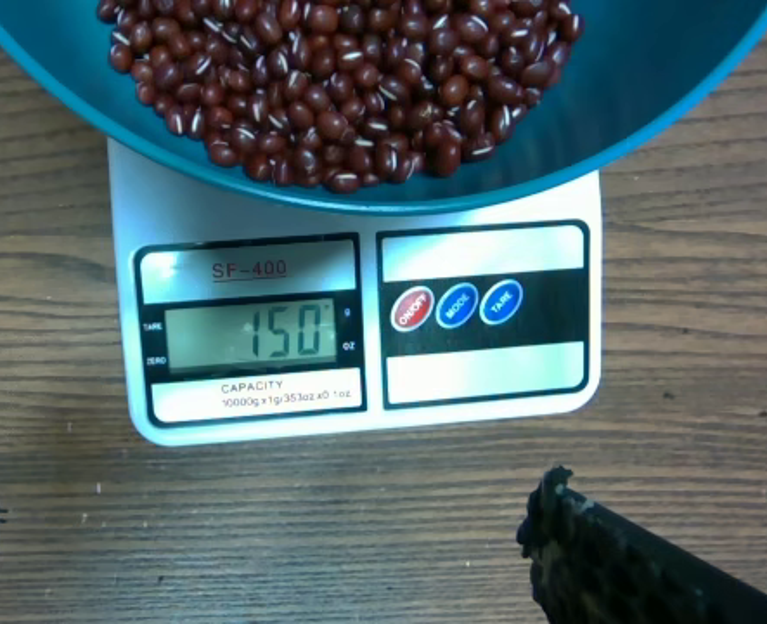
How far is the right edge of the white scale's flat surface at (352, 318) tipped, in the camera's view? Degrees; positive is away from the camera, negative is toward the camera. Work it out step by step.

Normal (right, down, forward): [0.26, 0.10, -0.96]
Result: 12

